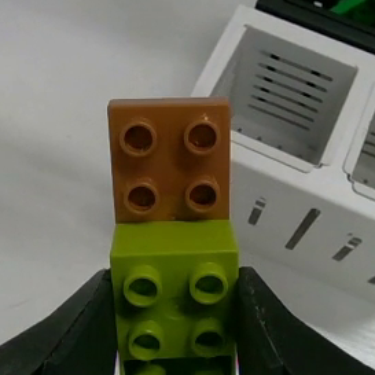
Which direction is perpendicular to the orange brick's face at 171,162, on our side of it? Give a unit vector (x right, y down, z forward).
[0.02, 0.24, -0.97]
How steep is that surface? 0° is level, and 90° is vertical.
38°.
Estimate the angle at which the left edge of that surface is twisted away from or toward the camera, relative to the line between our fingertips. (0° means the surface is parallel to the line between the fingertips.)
2° toward.
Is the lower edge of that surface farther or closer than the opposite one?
Farther.
